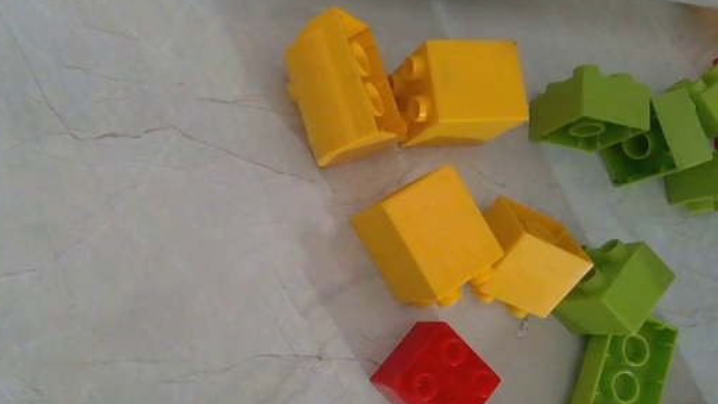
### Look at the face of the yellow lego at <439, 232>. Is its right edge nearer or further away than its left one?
further away

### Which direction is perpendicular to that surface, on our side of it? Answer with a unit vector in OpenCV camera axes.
x=0.34, y=-0.20, z=-0.92

